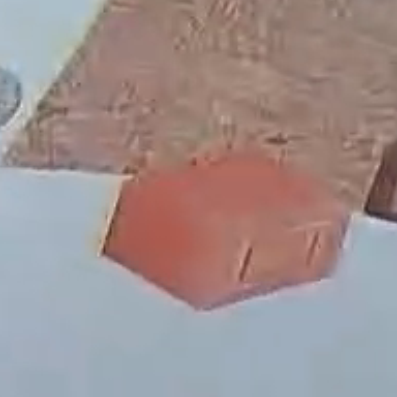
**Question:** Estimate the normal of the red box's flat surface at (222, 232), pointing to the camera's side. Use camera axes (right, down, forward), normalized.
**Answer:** x=-0.08, y=-0.74, z=-0.67

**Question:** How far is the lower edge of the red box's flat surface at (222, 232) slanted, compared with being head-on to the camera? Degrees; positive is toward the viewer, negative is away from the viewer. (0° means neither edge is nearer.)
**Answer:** 46

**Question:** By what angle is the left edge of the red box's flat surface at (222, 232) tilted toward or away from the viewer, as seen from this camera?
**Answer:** 5 degrees away.

